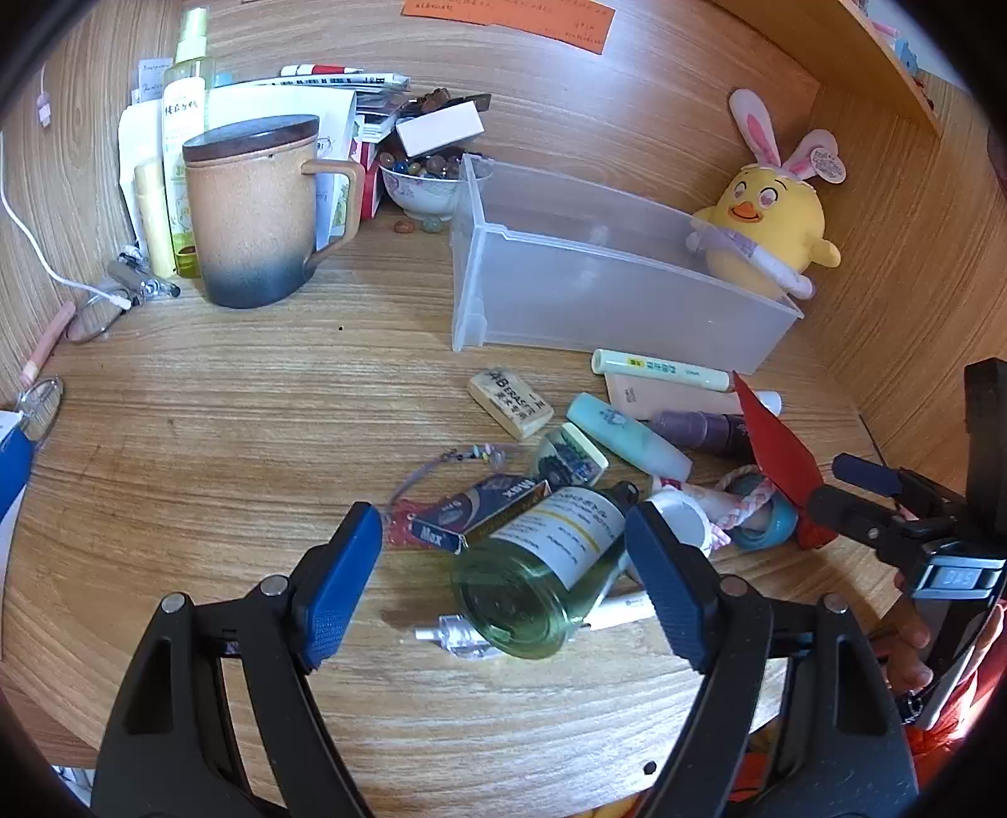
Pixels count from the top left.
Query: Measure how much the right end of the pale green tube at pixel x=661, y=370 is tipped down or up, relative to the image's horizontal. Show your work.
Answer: Ends: right x=731, y=383; left x=591, y=358
Result: 10° down
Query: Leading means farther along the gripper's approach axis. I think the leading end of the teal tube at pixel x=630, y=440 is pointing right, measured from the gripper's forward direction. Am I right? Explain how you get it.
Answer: Ends: left x=570, y=403; right x=689, y=478
Axis, right to left (right, down, forward): x=-0.83, y=-0.52, z=0.21
Fingers: x=-0.01, y=-0.27, z=0.96
Result: No
